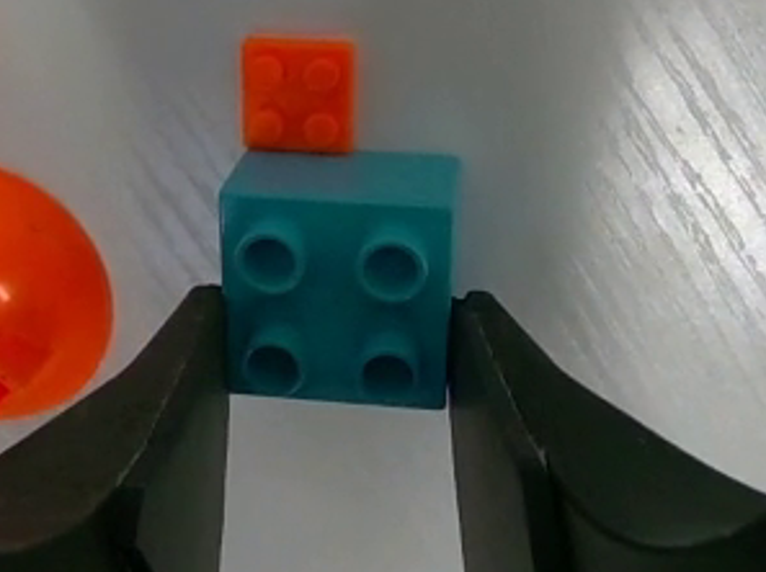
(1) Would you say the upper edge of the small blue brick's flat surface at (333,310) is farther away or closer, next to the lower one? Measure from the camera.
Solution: Closer
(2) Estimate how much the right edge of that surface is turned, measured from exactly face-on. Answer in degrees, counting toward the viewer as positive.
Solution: 7
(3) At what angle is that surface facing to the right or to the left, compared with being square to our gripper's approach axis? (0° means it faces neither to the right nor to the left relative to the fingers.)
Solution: Left by 7°
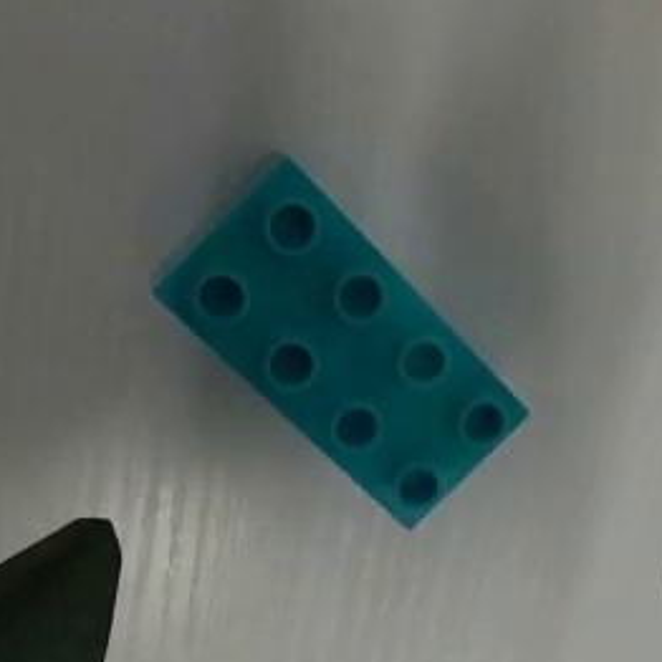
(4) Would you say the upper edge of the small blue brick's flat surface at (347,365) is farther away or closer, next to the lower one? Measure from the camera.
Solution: Closer
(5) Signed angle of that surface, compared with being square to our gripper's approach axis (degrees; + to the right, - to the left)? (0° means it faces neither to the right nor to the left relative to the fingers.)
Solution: 14
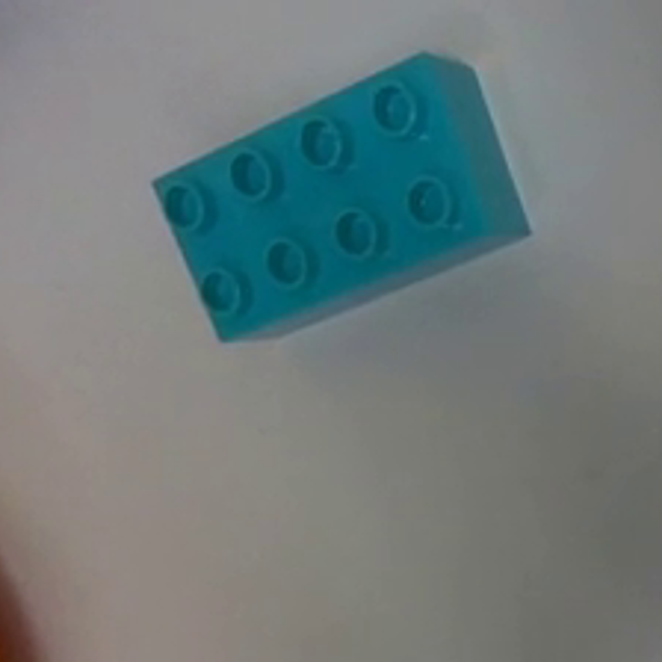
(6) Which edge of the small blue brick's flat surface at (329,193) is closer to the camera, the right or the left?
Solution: Right
